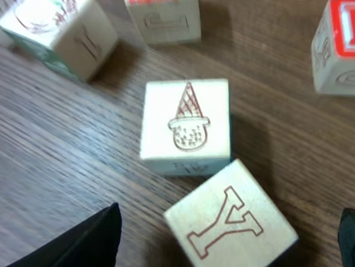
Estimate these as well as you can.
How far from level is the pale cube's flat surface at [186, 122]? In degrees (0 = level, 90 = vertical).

3 degrees

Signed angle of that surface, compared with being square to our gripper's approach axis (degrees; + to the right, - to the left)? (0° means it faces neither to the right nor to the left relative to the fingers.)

-3

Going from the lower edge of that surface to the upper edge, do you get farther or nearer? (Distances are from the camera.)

farther

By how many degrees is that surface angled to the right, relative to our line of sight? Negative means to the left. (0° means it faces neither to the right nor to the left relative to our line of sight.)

-12

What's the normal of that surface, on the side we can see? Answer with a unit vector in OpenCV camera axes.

(-0.22, -0.29, -0.93)

